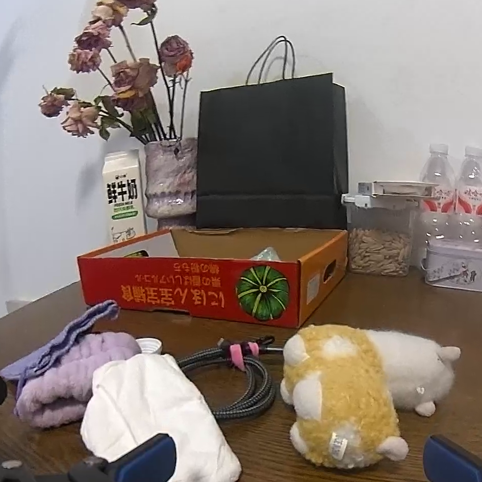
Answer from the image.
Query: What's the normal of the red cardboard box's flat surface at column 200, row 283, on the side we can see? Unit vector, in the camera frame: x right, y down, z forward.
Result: x=-0.45, y=0.21, z=-0.87
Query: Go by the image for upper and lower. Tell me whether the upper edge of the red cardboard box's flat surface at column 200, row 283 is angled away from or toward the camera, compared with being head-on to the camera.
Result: Toward the camera
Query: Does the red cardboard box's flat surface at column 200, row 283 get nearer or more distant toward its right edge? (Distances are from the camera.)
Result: Nearer
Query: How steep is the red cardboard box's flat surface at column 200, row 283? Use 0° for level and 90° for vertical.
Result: 87°
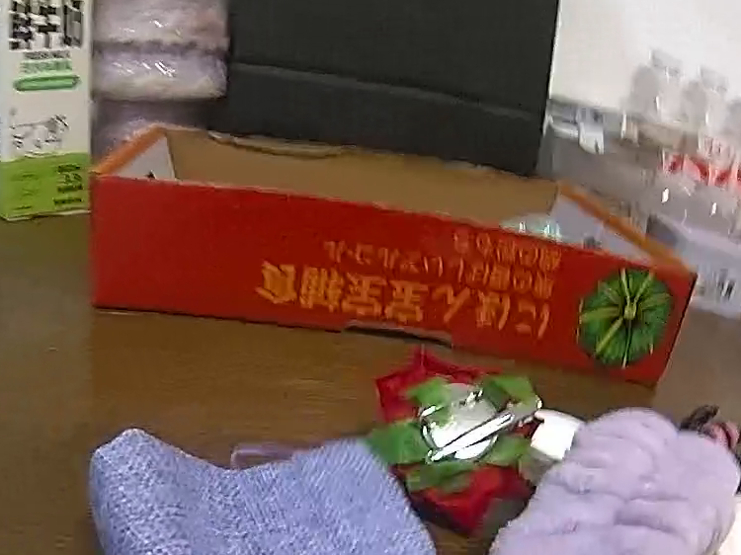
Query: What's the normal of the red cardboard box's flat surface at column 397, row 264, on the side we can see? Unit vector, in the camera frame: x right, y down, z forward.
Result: x=0.10, y=0.34, z=-0.93
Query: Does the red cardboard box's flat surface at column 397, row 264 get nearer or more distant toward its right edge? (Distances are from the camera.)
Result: More distant
